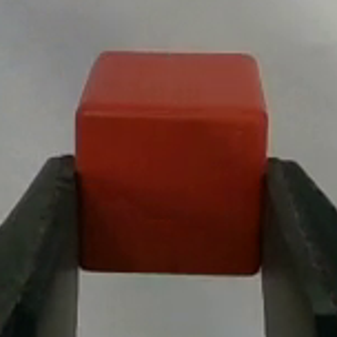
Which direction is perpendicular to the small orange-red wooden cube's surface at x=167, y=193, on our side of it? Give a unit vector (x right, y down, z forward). [-0.05, 0.39, -0.92]
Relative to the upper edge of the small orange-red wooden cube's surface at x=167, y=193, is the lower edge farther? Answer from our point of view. yes
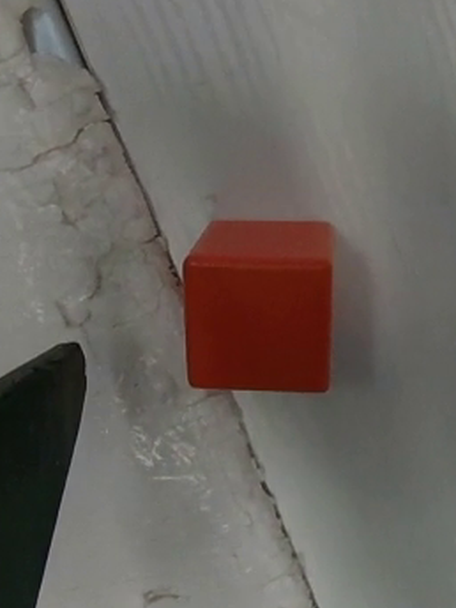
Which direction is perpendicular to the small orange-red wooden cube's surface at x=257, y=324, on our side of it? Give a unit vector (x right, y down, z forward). [-0.22, 0.36, -0.91]
